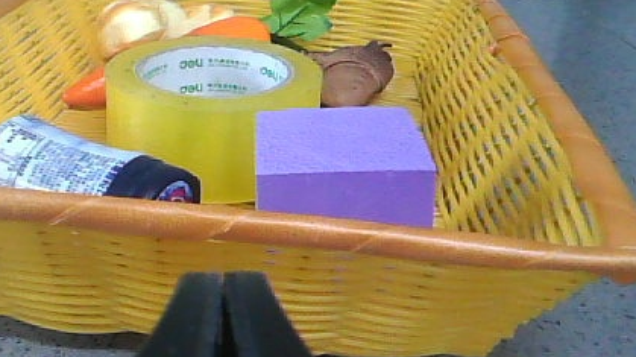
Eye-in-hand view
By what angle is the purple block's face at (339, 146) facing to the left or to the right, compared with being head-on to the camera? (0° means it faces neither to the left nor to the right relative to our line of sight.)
right by 2°
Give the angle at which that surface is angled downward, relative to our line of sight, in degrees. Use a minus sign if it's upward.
-63
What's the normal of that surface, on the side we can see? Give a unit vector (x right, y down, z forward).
[0.01, -0.87, -0.49]
